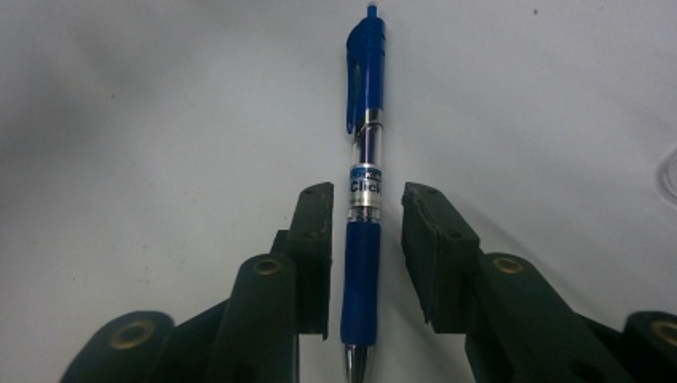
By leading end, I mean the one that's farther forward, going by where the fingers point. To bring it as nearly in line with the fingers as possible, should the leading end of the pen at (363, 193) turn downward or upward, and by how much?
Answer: Turn it 56 deg downward.
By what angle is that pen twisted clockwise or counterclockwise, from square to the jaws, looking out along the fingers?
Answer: 3 deg clockwise.
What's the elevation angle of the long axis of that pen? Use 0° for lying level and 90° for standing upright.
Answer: 0 deg.
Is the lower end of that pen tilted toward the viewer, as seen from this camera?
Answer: Yes.
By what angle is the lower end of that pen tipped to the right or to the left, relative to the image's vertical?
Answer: 1 deg to the left.
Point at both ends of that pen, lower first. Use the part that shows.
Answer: (359, 382) and (367, 5)
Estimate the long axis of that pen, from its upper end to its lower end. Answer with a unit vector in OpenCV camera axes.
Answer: (-0.04, 0.96, -0.28)
